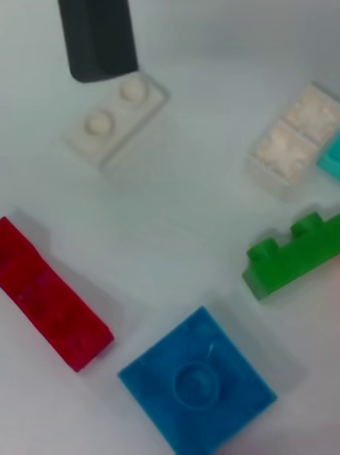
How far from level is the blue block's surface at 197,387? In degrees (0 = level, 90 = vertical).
1°
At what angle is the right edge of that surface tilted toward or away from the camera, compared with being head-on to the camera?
8° away
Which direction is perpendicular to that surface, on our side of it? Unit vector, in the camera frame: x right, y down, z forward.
[0.10, -0.23, -0.97]
